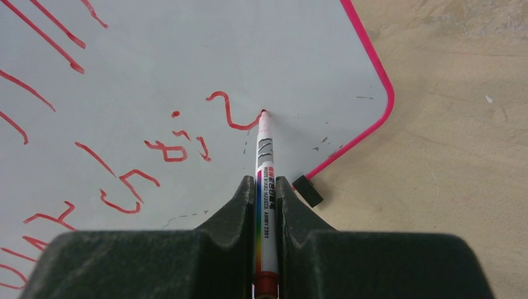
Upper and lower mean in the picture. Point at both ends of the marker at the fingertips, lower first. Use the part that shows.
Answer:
column 266, row 298 and column 263, row 110
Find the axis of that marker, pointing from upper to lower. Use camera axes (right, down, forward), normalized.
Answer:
(0.01, 0.54, -0.84)
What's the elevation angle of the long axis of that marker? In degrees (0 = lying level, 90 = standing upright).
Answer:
26°
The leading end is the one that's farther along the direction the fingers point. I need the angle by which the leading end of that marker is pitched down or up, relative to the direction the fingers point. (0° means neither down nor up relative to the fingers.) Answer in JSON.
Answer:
{"direction": "down", "degrees": 13}
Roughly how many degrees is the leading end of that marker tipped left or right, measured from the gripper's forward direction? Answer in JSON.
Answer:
{"direction": "left", "degrees": 1}
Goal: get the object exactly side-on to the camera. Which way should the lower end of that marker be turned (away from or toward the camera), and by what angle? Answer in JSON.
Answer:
{"turn": "away", "degrees": 53}
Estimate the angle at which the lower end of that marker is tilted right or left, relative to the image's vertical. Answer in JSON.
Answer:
{"direction": "right", "degrees": 1}
